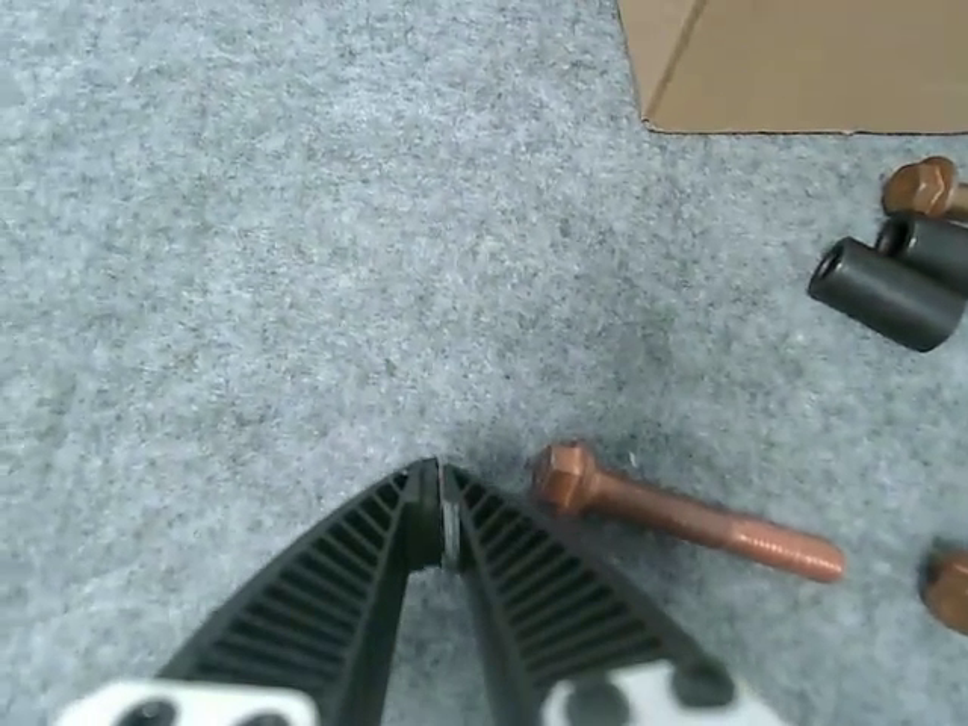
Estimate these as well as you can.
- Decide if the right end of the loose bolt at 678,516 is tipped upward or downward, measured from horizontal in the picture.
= Downward.
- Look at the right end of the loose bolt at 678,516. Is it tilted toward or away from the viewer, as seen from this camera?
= Away from the viewer.
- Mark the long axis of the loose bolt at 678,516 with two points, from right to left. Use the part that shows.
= 845,567 and 534,472
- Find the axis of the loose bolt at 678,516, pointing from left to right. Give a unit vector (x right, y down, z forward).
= (0.95, 0.30, 0.09)
